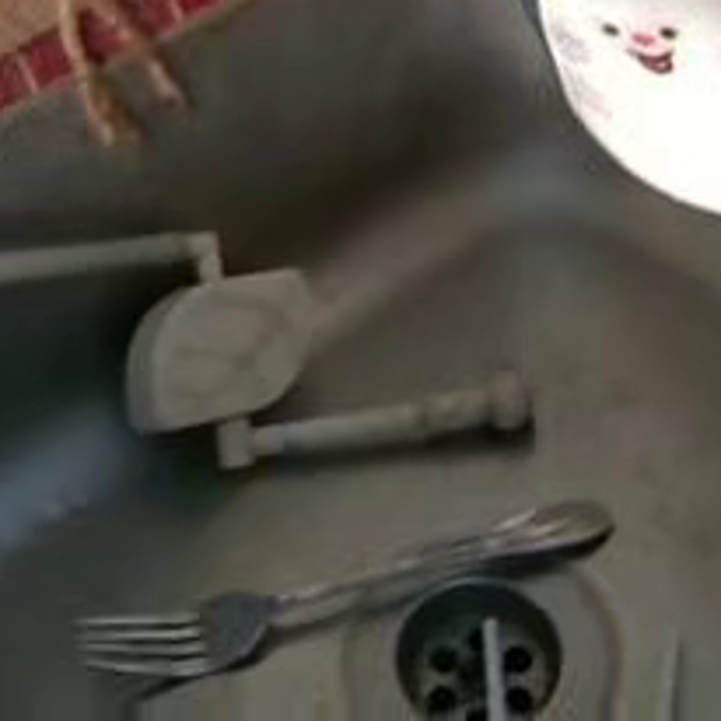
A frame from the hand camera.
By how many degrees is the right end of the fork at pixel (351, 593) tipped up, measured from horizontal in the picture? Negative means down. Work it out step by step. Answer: Ends: right (608, 513); left (84, 675)
Result: 17
